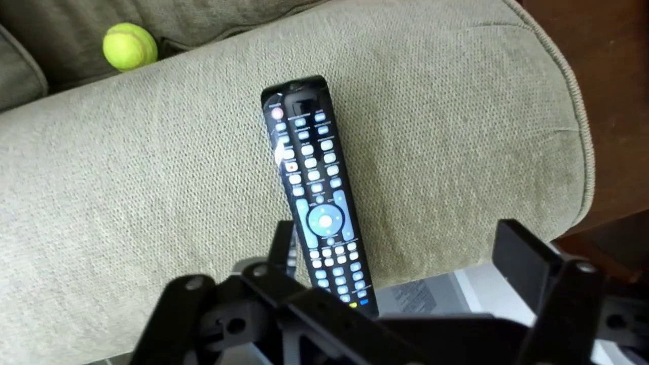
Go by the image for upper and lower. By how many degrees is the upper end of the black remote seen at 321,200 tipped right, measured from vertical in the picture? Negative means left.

-16

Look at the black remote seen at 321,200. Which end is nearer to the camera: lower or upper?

upper

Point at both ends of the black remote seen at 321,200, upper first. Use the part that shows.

287,81 and 357,322

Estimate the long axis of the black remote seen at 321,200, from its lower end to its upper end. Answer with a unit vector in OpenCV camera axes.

(-0.26, -0.92, -0.31)

